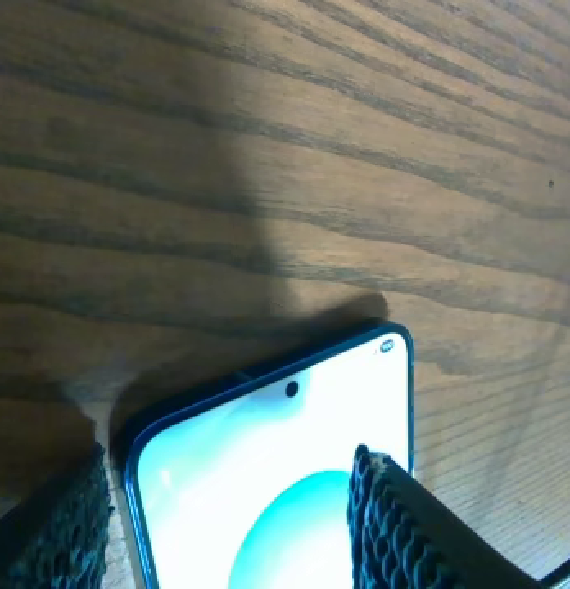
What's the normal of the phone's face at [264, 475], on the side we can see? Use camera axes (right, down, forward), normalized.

(0.61, 0.19, -0.77)

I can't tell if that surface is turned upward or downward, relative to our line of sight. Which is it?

Downward

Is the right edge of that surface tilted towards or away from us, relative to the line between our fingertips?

Away from us

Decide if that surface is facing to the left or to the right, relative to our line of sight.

To the right

